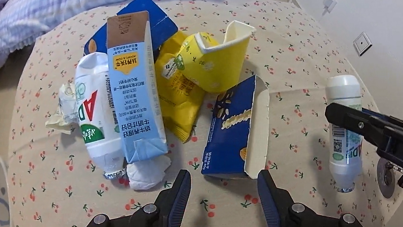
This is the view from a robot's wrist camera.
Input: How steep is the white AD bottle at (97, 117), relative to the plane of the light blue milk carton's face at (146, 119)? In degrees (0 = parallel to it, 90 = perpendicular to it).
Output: 7°.
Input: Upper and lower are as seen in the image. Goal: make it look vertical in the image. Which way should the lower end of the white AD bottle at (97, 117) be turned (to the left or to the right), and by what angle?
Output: Turn it to the left by 11°.
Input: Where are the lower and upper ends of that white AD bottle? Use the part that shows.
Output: (115, 179) and (90, 52)
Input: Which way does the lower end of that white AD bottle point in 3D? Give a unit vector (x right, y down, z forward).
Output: (0.22, 0.98, 0.02)
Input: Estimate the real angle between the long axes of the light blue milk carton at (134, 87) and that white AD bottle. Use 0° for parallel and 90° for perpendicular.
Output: 6°.
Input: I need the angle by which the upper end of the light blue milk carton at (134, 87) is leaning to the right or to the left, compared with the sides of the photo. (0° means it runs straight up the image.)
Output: To the left by 7°.
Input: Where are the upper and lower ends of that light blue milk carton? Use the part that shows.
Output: (129, 12) and (149, 161)
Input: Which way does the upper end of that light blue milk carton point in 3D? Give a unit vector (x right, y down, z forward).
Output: (-0.15, -0.98, -0.11)
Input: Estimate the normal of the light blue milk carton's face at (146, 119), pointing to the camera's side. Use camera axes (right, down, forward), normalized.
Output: (0.42, 0.06, -0.91)
